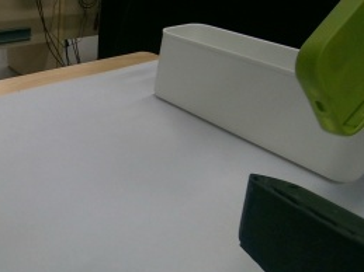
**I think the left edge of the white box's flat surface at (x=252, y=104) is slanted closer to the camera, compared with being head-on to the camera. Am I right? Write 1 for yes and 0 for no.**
0

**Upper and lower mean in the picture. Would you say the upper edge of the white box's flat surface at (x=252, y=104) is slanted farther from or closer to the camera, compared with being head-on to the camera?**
closer

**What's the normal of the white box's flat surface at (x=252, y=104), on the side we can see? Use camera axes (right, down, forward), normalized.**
x=-0.57, y=0.31, z=-0.76

